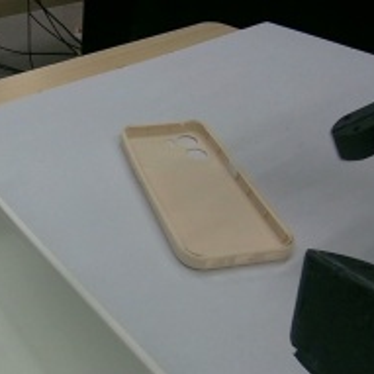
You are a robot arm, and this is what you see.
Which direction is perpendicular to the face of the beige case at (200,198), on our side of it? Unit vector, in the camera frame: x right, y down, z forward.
(0.19, -0.79, -0.59)
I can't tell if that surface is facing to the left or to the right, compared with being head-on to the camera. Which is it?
To the right
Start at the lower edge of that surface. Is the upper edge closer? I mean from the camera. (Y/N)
N
